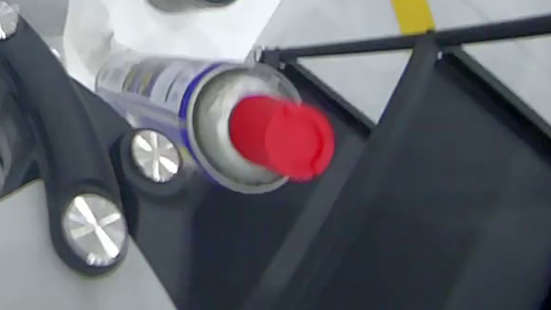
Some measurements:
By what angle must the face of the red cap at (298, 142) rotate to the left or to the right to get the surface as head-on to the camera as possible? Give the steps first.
Normal (right, down, forward): [0.52, 0.18, -0.83]
Result: Turn it 34 degrees to the left
